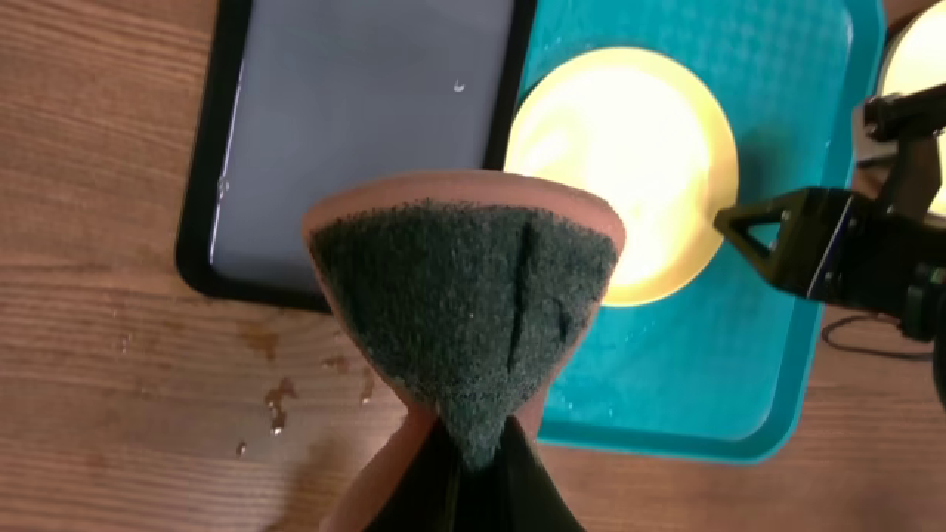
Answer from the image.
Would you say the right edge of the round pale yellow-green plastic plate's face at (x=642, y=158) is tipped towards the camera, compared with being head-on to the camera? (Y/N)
N
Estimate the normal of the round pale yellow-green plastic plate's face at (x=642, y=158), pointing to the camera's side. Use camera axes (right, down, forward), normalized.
(0.19, 0.08, -0.98)
